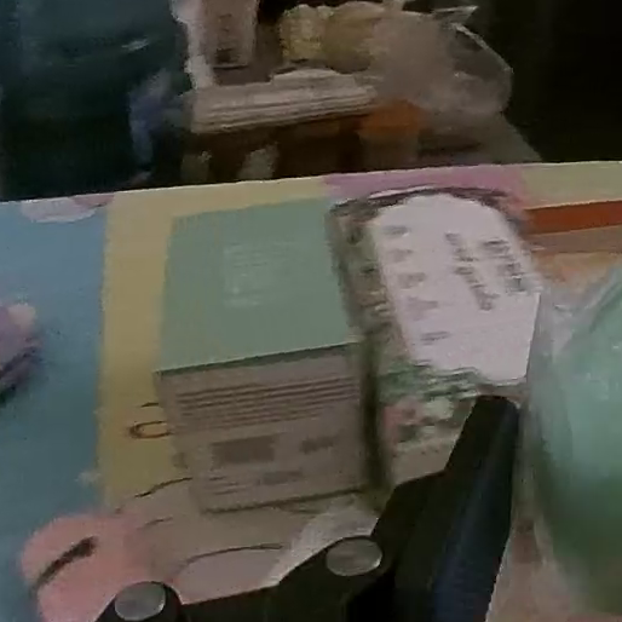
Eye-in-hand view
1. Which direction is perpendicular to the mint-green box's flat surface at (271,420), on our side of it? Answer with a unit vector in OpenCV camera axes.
x=0.08, y=0.57, z=-0.82
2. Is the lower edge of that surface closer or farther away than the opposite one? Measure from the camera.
Farther away.
